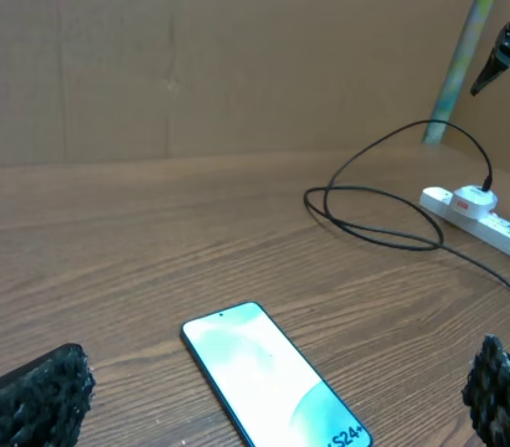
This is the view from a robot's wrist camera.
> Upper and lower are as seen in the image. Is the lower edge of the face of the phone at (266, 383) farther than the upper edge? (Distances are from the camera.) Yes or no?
No
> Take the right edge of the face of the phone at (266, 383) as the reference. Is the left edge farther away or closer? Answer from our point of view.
Closer
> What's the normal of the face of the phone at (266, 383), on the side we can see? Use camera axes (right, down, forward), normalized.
x=0.11, y=-0.85, z=-0.51
